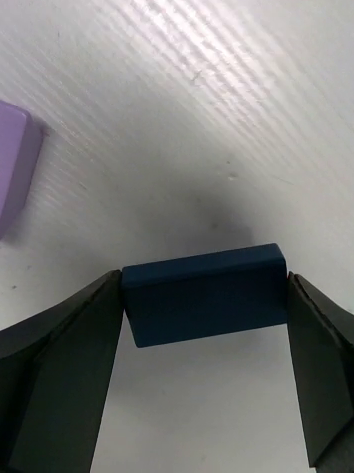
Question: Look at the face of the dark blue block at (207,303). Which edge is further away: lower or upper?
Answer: The lower edge.

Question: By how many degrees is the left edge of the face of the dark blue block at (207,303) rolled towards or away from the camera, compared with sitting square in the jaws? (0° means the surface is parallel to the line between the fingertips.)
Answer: 4° towards the camera.

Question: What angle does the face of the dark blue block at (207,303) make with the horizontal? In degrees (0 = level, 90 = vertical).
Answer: 5°.

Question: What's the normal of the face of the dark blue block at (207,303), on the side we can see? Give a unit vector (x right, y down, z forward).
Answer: x=-0.03, y=0.39, z=-0.92

